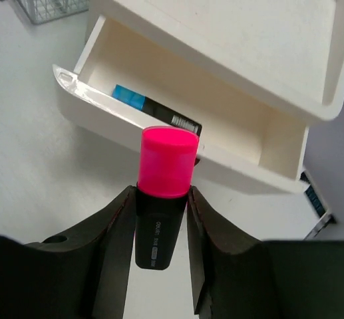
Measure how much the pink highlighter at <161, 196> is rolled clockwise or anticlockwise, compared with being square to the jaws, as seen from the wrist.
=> Clockwise by 7°.
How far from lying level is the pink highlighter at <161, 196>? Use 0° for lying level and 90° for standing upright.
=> 40°.
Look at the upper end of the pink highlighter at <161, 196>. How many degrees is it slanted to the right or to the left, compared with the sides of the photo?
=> Right by 8°.
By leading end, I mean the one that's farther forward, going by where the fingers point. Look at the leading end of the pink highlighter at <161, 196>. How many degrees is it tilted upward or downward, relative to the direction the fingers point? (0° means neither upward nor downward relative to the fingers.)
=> Up by 70°.
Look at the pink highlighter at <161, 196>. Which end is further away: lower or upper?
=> Lower.
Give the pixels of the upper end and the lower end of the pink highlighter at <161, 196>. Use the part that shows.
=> <171, 127> and <152, 269>
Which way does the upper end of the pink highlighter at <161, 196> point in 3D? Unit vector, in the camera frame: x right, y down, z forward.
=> [0.13, -0.86, -0.50]
